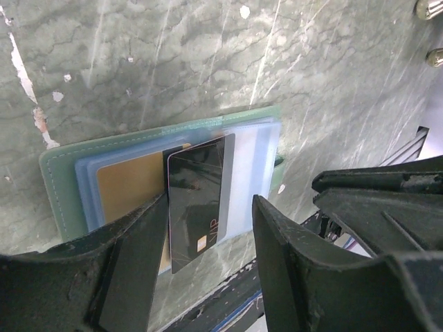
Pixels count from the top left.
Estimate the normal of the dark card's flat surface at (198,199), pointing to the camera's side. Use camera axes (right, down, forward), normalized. x=0.73, y=0.36, z=-0.58
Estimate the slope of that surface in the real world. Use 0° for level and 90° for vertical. 7 degrees
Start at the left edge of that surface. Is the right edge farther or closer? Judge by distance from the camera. Farther
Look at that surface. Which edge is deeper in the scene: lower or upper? The lower edge
